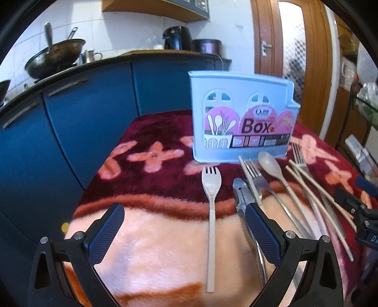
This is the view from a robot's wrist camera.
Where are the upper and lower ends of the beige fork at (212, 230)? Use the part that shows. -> (210, 166) and (209, 292)
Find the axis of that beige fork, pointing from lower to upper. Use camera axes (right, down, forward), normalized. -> (0.08, -0.58, 0.81)
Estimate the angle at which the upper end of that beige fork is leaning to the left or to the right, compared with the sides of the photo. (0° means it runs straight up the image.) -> to the right by 1°
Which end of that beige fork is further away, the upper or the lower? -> the upper end
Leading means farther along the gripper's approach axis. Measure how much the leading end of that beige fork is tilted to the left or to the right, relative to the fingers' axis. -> to the right by 7°
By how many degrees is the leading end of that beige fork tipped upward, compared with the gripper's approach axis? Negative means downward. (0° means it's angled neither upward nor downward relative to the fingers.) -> 24
